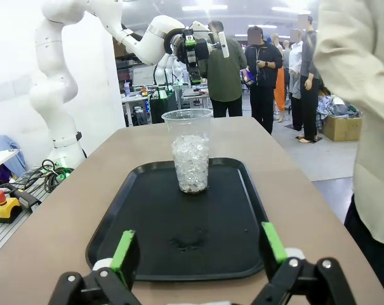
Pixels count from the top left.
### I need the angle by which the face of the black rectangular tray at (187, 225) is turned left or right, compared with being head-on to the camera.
11 degrees left

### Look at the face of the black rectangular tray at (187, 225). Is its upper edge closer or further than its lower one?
further

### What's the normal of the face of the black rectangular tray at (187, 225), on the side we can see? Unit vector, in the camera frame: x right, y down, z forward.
[-0.12, -0.92, -0.37]

